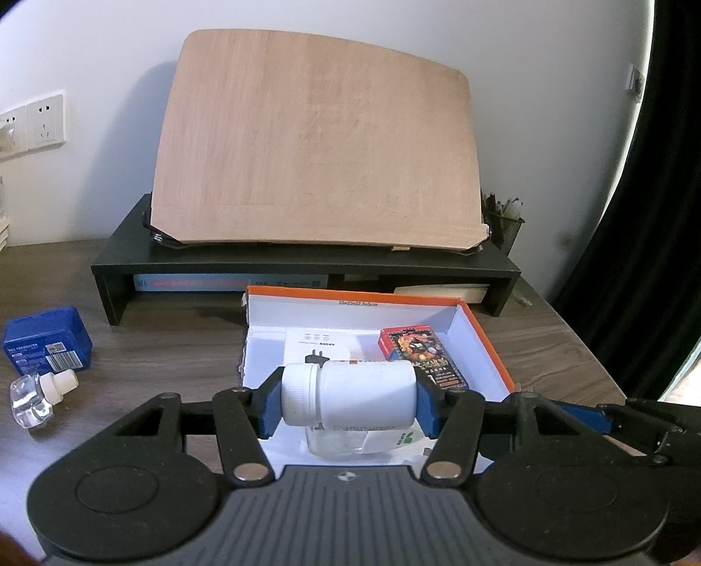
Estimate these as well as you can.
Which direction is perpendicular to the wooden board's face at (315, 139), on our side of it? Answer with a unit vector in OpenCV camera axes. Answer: [0.30, 0.01, -0.95]
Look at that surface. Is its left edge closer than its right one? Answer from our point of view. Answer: yes
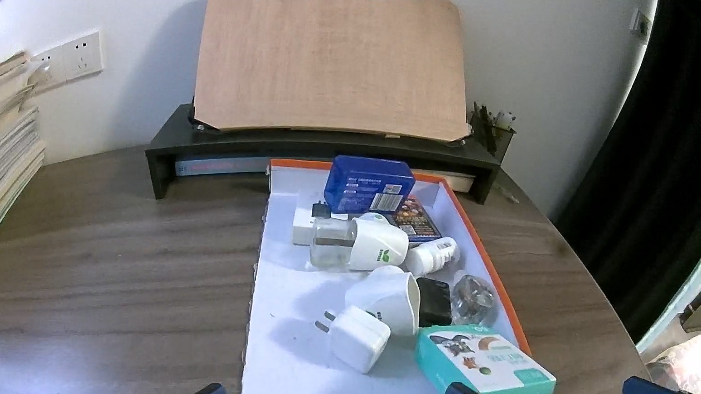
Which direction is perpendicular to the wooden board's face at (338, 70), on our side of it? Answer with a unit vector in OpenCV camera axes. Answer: [0.24, -0.04, -0.97]
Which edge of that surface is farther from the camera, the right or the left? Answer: right
